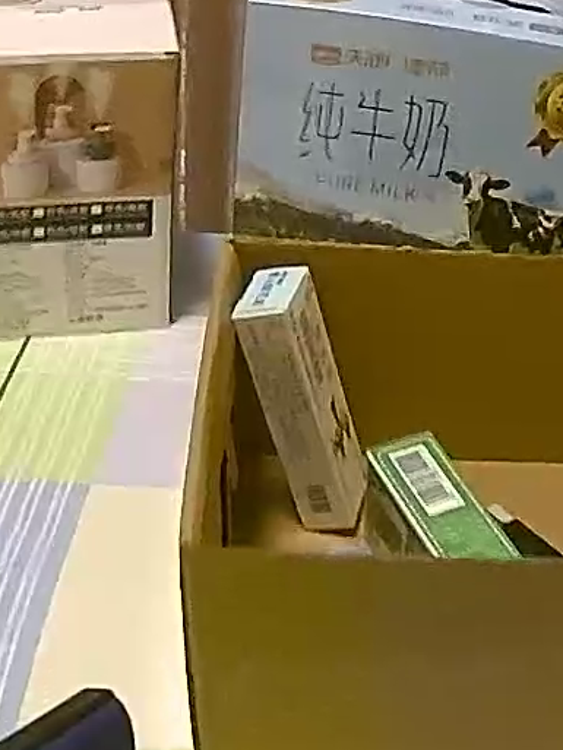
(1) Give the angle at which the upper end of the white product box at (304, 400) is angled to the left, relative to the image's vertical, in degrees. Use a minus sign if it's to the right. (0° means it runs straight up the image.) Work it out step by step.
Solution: Ends: upper (264, 269); lower (345, 531)
Result: 17
